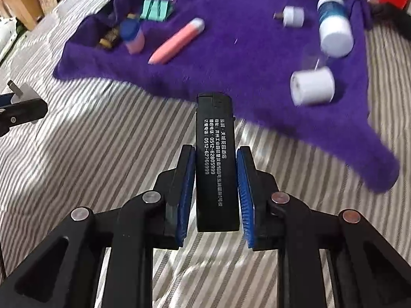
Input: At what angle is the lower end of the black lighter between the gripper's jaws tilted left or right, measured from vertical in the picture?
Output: 2 degrees right
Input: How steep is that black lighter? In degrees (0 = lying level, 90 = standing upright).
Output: 8 degrees
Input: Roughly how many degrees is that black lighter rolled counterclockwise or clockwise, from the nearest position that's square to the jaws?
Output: 3 degrees counterclockwise
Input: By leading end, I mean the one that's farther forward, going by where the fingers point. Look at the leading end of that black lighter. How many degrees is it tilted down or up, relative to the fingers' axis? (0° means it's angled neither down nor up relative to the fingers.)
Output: 47 degrees up
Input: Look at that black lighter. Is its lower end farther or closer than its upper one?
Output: closer
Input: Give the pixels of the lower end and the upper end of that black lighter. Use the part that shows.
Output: (218, 232) and (213, 92)
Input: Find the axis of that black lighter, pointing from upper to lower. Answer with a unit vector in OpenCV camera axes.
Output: x=0.02, y=0.97, z=-0.23
